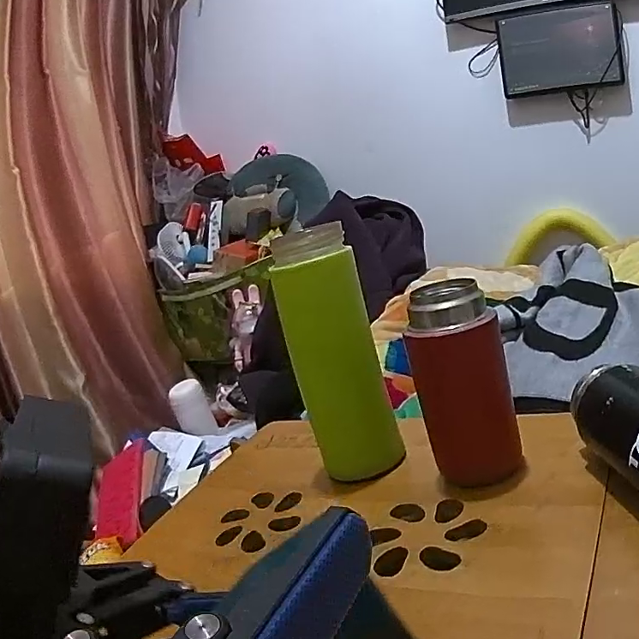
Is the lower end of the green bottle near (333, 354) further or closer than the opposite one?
further

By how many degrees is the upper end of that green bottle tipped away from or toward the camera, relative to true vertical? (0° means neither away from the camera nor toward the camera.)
away from the camera by 1 degree

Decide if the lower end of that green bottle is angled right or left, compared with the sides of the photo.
right

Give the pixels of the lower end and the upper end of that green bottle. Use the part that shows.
(369, 478) and (307, 228)

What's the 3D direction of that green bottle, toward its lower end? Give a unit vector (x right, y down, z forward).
(0.24, 0.95, 0.19)

